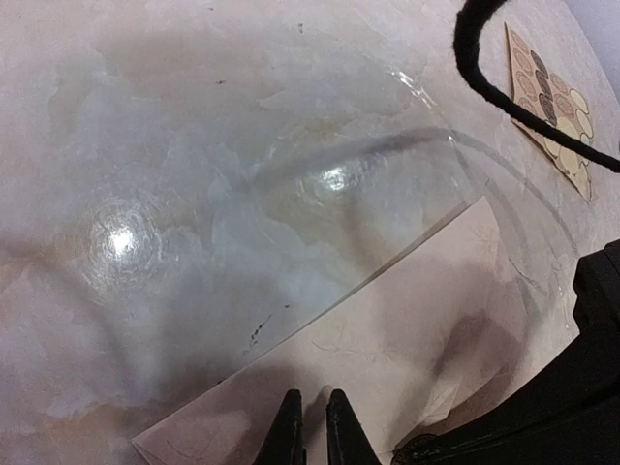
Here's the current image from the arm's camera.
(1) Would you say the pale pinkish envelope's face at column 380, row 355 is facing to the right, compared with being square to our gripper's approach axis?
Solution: yes
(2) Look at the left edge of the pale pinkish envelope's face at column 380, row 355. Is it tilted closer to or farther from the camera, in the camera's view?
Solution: closer to the camera
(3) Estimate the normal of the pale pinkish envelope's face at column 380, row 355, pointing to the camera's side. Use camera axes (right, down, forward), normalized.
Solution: x=0.38, y=-0.18, z=-0.91
